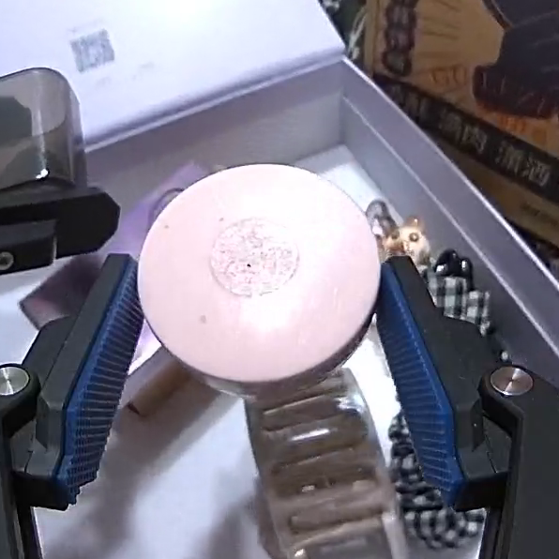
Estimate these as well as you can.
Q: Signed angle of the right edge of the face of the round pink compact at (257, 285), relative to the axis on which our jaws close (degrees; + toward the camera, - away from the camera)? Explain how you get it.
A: Normal (right, down, forward): (-0.06, -0.32, -0.94)
Line between the fingertips: (1.00, 0.00, 0.03)
Result: 5
